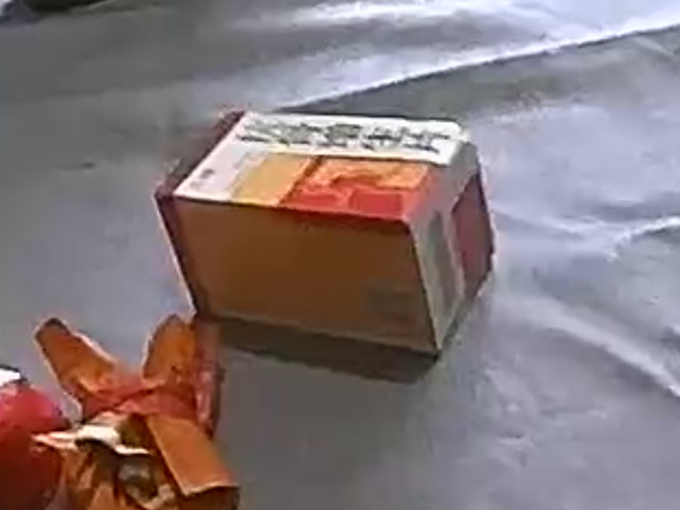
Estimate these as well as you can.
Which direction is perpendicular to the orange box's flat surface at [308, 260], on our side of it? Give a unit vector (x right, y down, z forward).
x=-0.42, y=0.59, z=-0.68
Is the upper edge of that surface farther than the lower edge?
no
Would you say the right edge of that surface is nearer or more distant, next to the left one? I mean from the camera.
nearer
